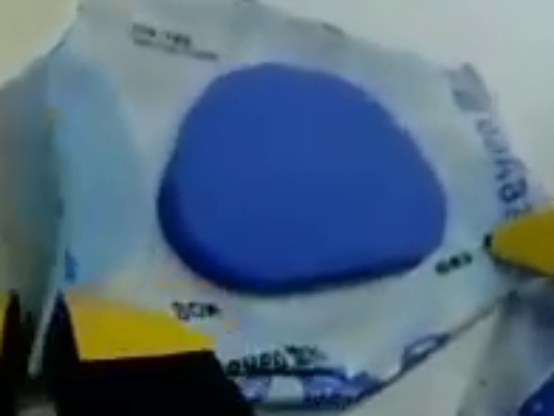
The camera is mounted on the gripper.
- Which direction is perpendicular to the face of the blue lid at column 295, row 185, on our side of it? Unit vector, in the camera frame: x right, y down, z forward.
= x=0.53, y=-0.43, z=-0.73
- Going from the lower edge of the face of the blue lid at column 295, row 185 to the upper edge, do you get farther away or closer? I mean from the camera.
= farther away
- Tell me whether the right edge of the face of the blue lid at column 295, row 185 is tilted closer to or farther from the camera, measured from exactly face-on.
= farther from the camera
